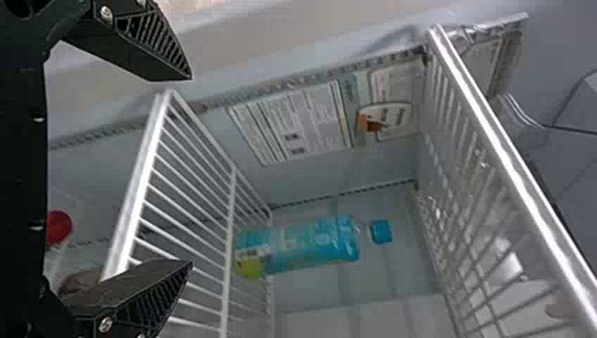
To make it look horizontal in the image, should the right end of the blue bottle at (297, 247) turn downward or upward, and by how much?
turn it 11 deg down

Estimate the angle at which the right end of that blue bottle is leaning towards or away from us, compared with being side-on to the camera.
15 deg towards

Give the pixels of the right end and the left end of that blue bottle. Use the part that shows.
(358, 235) and (235, 259)

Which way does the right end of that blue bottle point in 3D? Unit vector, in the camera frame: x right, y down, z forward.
(0.95, -0.23, -0.19)

